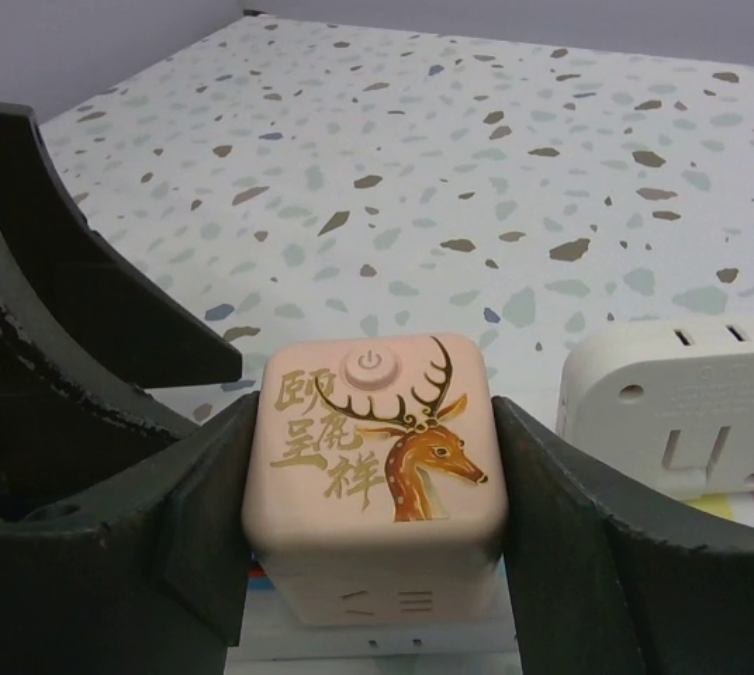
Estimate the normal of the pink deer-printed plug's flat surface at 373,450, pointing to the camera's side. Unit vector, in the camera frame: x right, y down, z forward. x=-0.05, y=-0.61, z=-0.79
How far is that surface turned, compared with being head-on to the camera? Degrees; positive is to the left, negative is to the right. 4
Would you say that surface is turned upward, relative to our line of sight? Yes.
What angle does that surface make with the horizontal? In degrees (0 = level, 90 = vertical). 5 degrees.
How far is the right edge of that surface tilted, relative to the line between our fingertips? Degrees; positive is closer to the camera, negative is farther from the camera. 2
